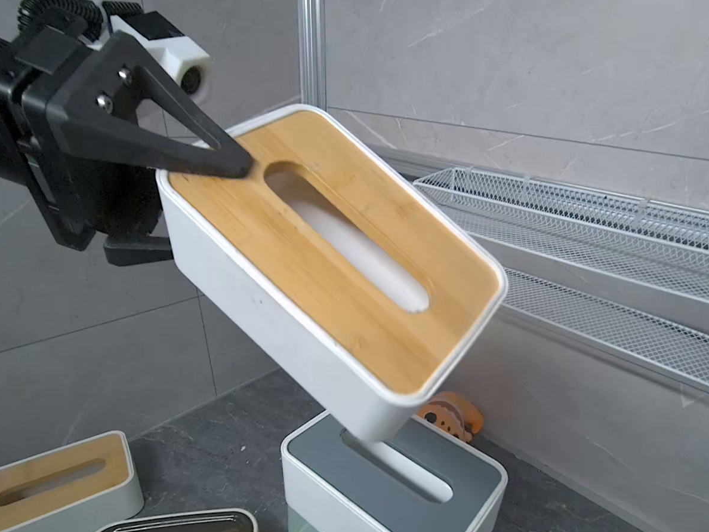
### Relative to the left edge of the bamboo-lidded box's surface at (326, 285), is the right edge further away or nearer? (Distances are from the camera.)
Further away

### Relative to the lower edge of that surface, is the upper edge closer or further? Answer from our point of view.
Further

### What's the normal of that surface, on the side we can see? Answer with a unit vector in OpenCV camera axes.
x=0.23, y=-0.60, z=-0.77

